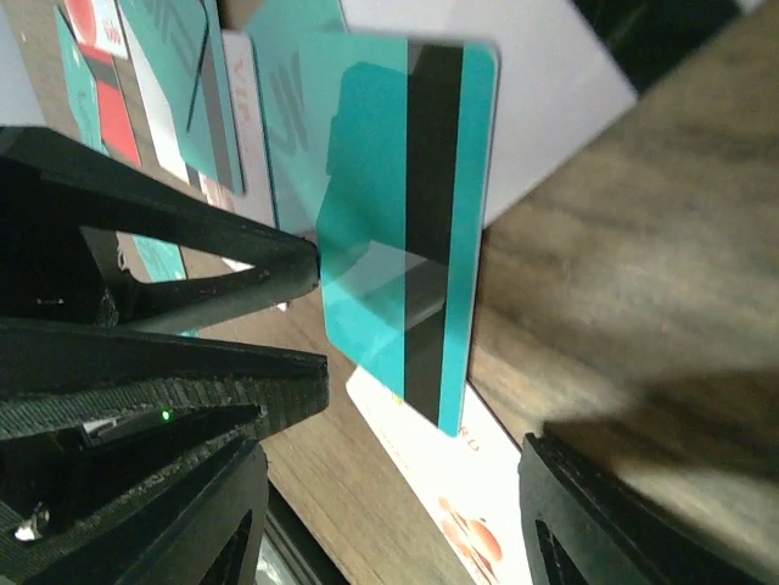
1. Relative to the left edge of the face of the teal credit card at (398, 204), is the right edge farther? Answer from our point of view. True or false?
False.
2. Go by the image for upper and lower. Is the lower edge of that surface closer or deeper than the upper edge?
Deeper.
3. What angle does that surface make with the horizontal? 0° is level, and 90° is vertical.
0°.
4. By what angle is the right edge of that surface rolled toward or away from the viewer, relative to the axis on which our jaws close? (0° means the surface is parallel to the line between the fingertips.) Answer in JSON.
{"direction": "toward", "degrees": 48}
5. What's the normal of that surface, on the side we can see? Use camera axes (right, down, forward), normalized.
x=-0.75, y=0.36, z=-0.56
